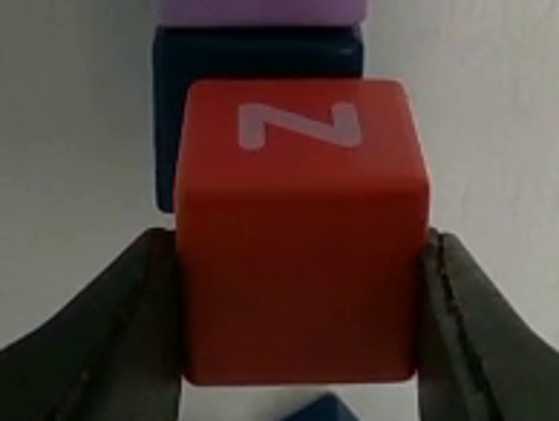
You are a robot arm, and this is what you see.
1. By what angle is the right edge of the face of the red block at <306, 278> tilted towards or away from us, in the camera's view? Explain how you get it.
Normal (right, down, forward): [0.04, 0.47, -0.88]
Result: Away by 4 degrees.
